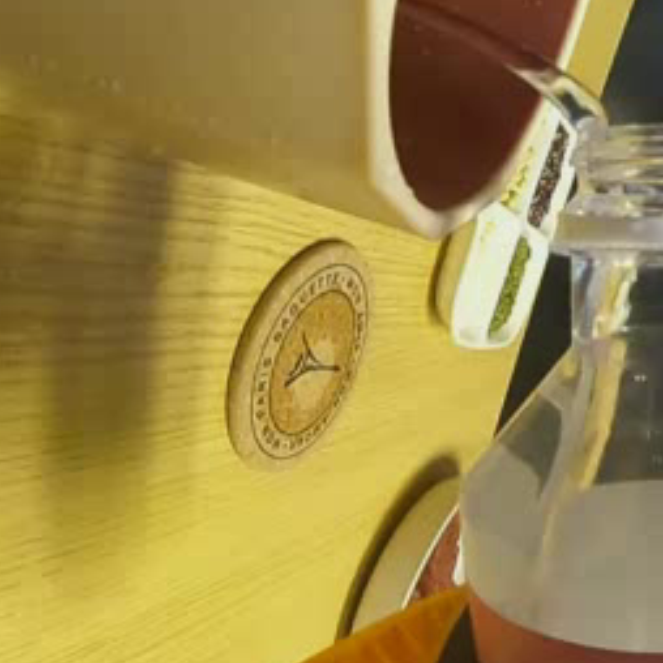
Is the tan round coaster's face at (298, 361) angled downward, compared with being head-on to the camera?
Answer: Yep.
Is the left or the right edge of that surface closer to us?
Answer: Left.
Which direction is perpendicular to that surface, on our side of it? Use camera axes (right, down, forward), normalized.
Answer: x=0.85, y=0.28, z=-0.44
